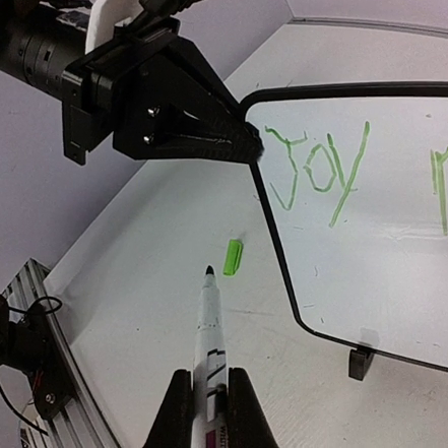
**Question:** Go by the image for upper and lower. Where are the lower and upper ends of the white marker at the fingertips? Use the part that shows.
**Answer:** (210, 447) and (211, 266)

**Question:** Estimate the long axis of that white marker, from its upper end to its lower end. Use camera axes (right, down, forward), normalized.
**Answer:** (0.03, 0.46, -0.89)

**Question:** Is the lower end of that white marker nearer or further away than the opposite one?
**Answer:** Nearer

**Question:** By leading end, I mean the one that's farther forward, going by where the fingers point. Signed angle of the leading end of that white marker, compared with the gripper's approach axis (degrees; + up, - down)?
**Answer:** -2

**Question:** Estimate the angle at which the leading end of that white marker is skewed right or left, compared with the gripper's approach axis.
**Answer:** 0 degrees

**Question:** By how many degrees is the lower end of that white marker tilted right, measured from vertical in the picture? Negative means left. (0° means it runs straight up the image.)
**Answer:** 0

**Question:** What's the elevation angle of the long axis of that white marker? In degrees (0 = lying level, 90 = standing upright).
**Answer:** 22 degrees

